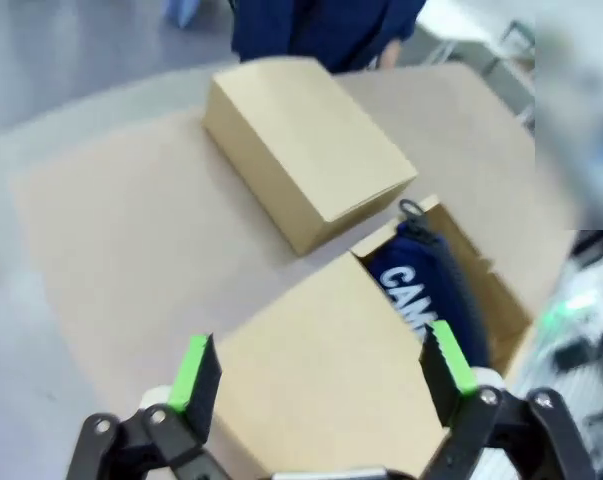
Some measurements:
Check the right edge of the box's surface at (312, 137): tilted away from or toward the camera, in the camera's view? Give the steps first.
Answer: Normal (right, down, forward): [0.33, -0.46, -0.82]
Result: away from the camera
